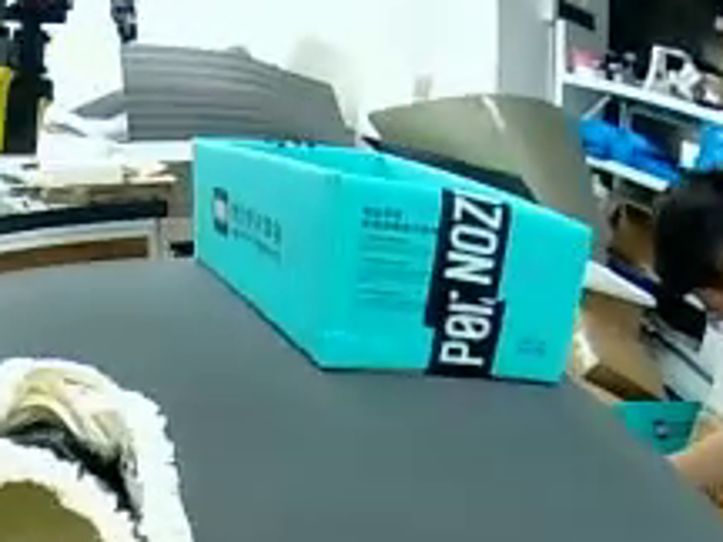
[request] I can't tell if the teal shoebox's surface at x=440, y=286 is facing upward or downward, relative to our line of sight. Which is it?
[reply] Down.
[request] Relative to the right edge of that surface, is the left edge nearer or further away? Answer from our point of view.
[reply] Nearer.
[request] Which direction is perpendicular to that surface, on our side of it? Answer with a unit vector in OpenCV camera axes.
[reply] [0.41, 0.27, -0.87]
